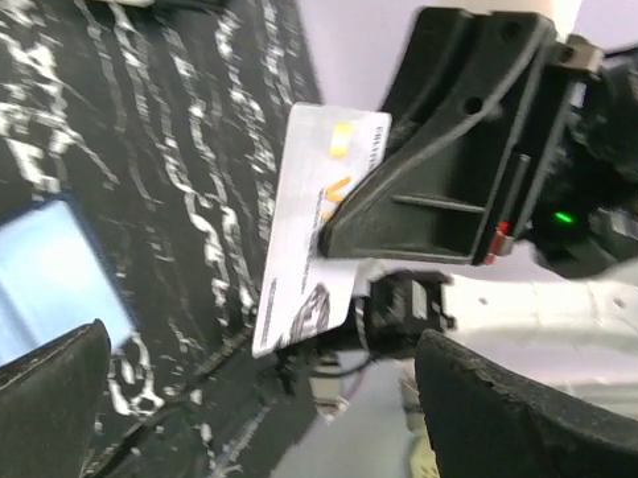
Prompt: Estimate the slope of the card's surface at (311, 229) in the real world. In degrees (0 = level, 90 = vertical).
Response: 29°

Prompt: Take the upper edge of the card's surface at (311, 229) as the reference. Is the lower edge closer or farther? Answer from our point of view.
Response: farther

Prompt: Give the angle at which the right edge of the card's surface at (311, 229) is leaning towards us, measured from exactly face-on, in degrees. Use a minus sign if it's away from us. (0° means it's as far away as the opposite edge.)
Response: -53

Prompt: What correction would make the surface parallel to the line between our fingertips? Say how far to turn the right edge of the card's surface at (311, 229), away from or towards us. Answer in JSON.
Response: {"turn": "towards", "degrees": 46}

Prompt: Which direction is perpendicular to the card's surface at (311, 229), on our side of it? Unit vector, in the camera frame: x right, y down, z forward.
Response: x=0.77, y=0.28, z=-0.57

